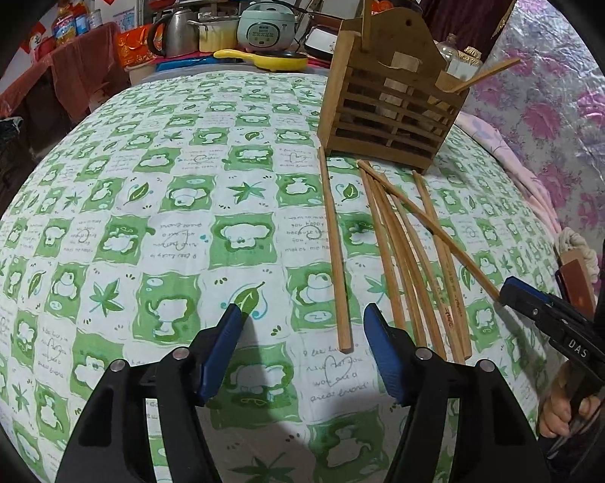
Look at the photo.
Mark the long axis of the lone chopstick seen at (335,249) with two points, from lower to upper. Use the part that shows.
(345,353) and (320,146)

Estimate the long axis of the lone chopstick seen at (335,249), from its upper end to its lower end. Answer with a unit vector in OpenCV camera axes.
[0.02, 0.80, -0.60]

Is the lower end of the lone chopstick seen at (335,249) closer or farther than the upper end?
closer

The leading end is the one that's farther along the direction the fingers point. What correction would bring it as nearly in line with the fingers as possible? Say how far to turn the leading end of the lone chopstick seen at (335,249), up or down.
turn it 40° down

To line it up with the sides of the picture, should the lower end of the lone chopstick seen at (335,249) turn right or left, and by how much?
turn it 7° left

